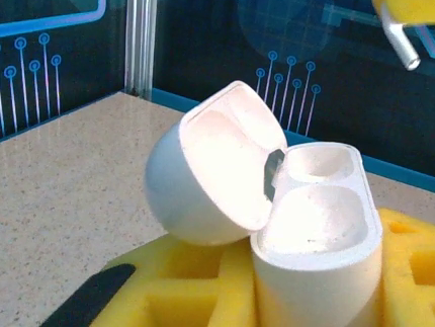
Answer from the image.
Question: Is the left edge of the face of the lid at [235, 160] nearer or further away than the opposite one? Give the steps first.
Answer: Normal (right, down, forward): (0.67, -0.60, -0.45)
Result: nearer

